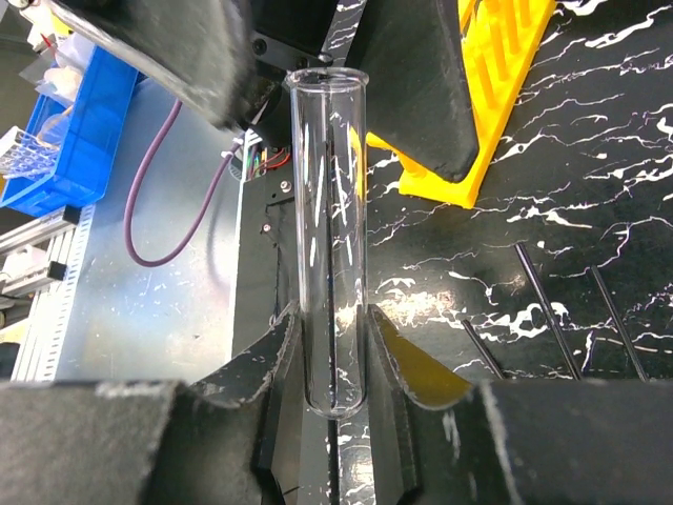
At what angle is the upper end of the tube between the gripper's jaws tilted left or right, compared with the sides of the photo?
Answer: Left by 2°
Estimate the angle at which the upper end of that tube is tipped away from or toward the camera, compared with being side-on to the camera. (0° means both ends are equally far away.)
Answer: Toward the camera by 17°
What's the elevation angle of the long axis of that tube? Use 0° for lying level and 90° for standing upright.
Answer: 34°
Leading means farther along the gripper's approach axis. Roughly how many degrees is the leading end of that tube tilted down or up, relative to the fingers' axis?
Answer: Up by 56°
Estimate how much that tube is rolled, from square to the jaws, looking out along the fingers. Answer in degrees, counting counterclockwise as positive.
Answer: 1
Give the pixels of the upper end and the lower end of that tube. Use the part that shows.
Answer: (325, 68) and (336, 419)
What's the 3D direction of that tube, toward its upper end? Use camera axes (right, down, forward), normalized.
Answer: (-0.03, -0.97, -0.26)
